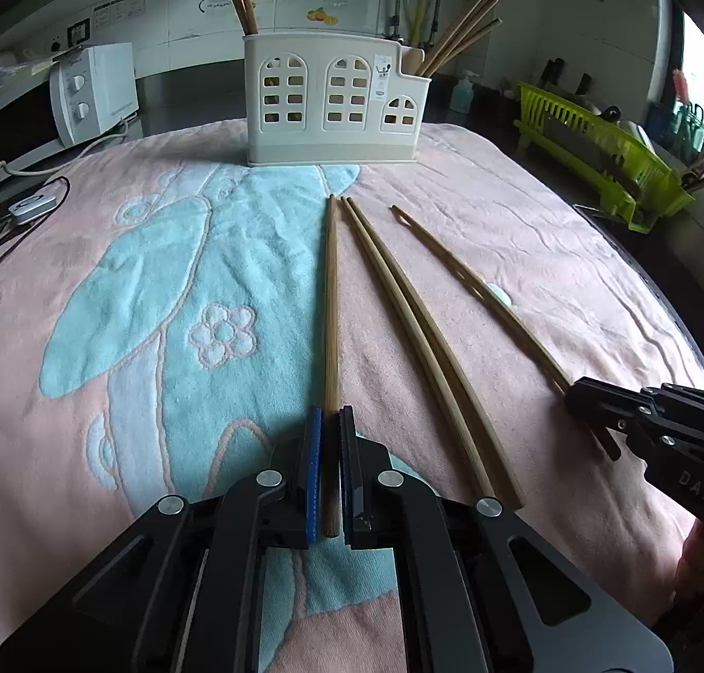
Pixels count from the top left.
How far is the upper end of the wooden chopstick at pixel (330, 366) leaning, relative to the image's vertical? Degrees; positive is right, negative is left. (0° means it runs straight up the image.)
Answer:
0
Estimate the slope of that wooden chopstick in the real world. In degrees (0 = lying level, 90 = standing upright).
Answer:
1°.
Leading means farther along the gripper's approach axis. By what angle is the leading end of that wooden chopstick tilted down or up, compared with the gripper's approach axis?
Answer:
35° up.
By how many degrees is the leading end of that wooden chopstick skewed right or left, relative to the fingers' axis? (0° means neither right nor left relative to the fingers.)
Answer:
0°.
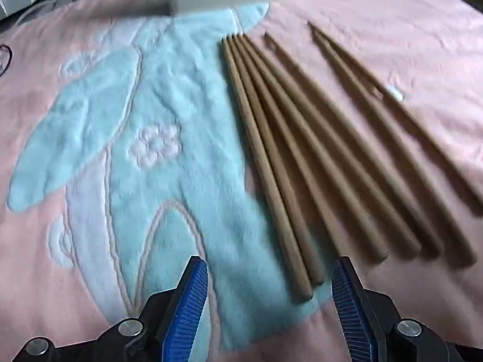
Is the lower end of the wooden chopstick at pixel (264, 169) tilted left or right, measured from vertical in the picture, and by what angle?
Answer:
18° right.
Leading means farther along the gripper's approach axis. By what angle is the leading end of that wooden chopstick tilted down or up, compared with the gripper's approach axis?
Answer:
36° up.
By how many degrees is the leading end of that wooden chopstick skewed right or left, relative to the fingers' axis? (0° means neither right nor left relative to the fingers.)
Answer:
17° left.
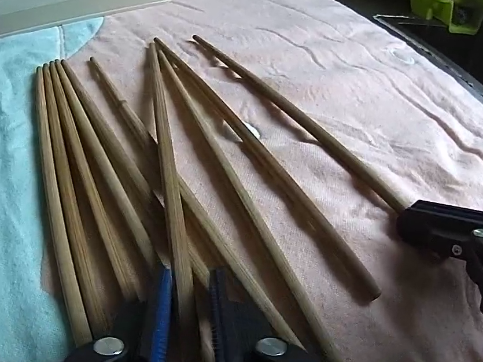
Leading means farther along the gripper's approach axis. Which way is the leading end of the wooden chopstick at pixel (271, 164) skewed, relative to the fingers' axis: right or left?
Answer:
Left.
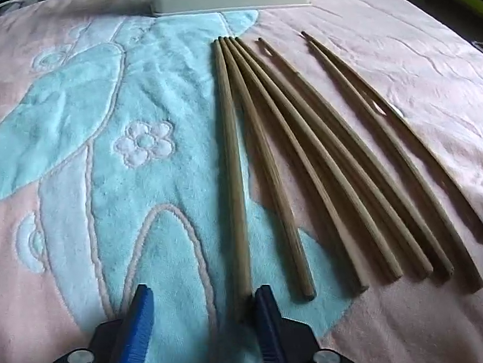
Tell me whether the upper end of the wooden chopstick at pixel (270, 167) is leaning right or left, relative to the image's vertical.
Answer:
Left.
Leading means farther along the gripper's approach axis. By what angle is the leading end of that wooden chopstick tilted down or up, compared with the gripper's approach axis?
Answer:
37° up.
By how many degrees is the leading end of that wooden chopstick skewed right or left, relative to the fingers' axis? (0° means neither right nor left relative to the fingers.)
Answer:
8° left.
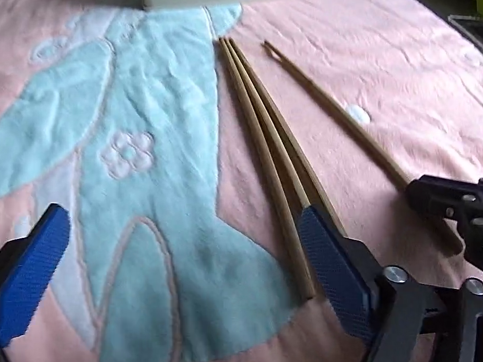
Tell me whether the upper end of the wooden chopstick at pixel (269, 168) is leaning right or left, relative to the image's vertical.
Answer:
Left.
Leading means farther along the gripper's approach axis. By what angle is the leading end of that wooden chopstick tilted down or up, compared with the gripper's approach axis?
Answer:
29° up.
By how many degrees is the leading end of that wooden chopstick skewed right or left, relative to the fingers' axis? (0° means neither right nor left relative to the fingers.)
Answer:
7° left.
